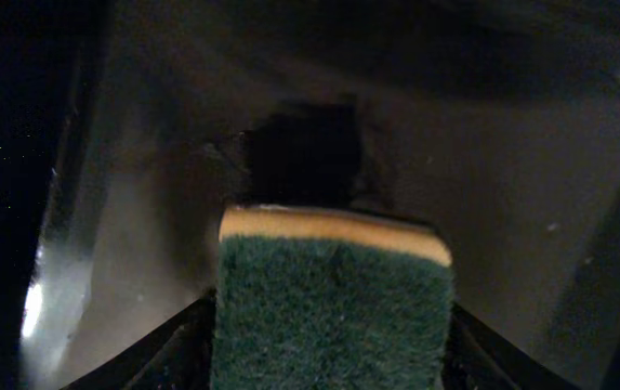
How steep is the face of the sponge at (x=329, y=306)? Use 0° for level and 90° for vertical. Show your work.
Normal (right, down, forward): (-0.02, 0.01, -1.00)
Up: (0.01, 0.11, -0.99)
Result: 6°
